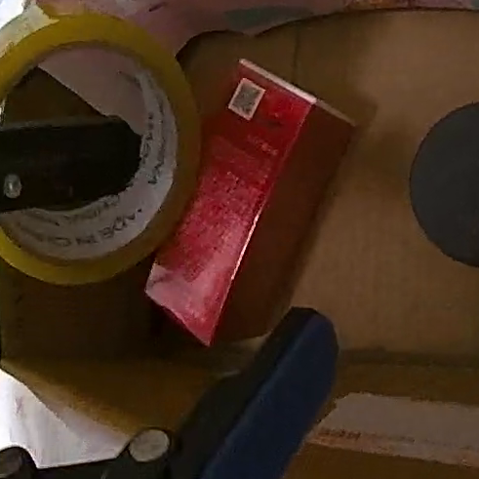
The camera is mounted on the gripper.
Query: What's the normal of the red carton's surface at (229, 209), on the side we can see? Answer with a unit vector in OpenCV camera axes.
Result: x=-0.54, y=-0.02, z=-0.84
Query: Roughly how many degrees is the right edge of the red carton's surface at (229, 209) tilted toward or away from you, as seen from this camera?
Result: 34° toward me
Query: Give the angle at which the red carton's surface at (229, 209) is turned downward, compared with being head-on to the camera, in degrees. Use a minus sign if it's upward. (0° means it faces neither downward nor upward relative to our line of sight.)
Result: -5
